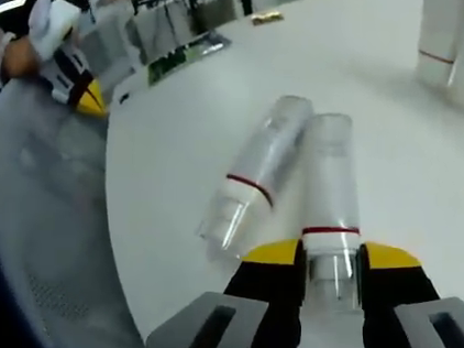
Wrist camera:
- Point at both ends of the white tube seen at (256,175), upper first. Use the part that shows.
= (302,96) and (215,256)
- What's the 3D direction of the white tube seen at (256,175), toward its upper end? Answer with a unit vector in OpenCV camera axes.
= [0.50, -0.80, 0.34]
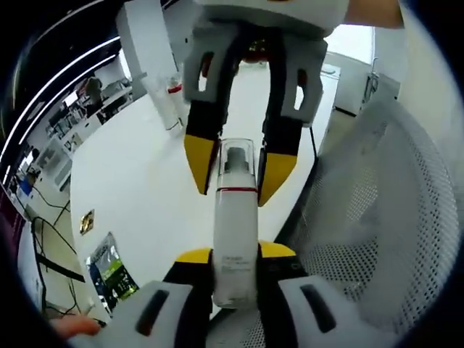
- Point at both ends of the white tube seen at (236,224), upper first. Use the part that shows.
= (238,139) and (232,308)
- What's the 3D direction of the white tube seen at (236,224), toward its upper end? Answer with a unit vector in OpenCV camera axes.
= [0.04, -0.90, 0.43]
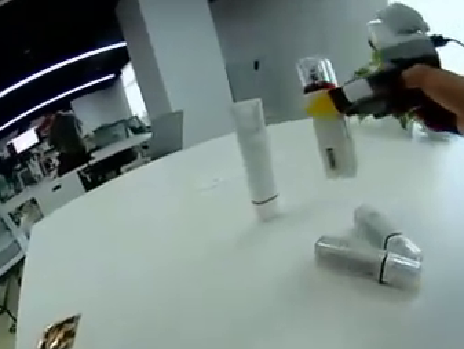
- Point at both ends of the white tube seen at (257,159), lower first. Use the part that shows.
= (266,218) and (246,100)
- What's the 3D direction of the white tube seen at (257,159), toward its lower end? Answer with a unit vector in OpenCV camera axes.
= [0.19, 0.95, 0.26]
